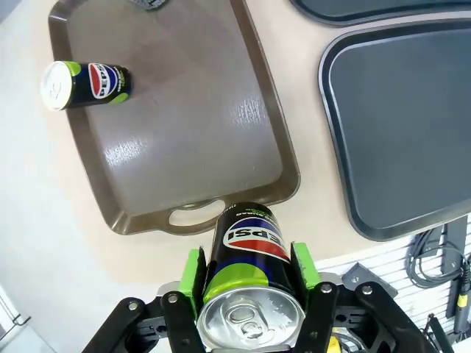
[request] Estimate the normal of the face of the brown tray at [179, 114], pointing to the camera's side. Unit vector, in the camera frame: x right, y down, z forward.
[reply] [-0.18, 0.29, -0.94]
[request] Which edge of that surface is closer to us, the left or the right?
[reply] the right edge
